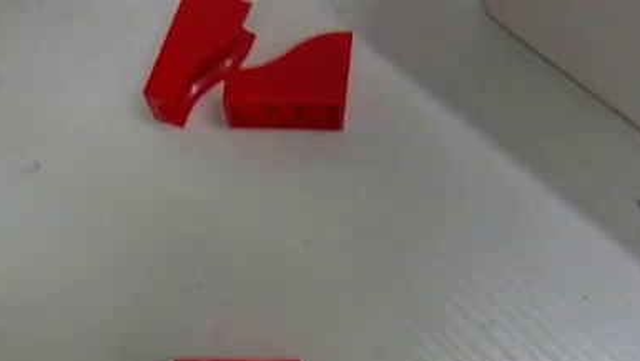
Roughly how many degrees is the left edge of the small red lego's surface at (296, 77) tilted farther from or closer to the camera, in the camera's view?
farther from the camera by 3°
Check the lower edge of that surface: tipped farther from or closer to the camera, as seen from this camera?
closer to the camera
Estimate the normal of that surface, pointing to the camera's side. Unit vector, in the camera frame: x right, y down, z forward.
x=-0.01, y=-0.32, z=-0.95
